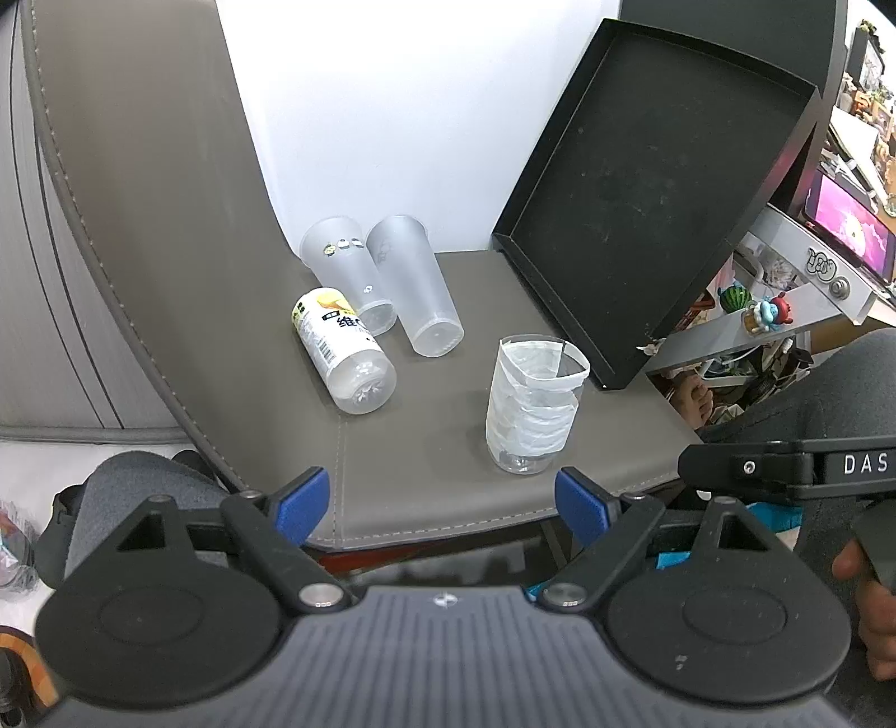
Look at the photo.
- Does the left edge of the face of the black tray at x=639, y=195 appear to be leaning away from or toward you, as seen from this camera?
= Away
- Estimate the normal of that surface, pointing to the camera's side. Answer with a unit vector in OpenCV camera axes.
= (-0.88, -0.08, -0.47)
